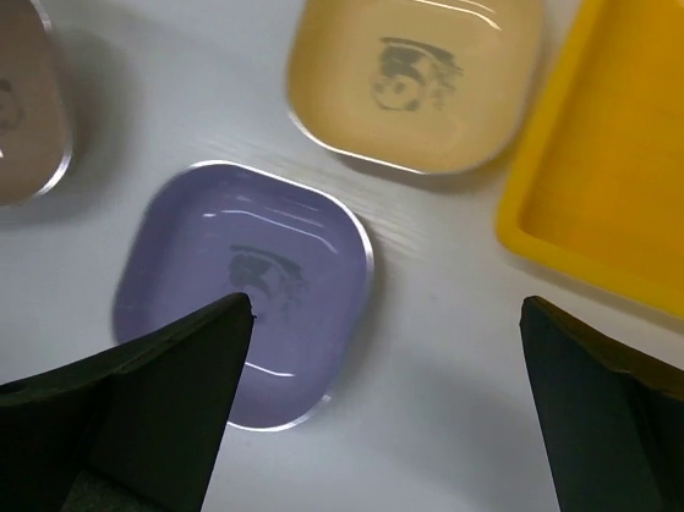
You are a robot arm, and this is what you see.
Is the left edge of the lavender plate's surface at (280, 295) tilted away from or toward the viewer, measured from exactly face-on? away from the viewer
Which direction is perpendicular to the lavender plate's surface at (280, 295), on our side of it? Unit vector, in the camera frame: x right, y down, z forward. x=-0.18, y=-0.05, z=-0.98
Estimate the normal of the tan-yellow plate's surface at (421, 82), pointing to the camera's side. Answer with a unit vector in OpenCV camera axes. x=-0.19, y=-0.05, z=-0.98
